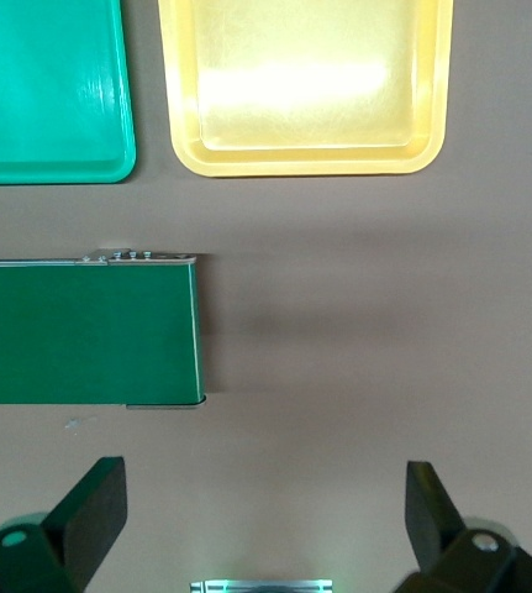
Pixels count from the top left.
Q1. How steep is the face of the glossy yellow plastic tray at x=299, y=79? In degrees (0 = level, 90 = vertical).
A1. 0°

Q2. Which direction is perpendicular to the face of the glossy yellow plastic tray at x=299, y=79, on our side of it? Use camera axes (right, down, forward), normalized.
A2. x=-0.07, y=0.29, z=-0.95

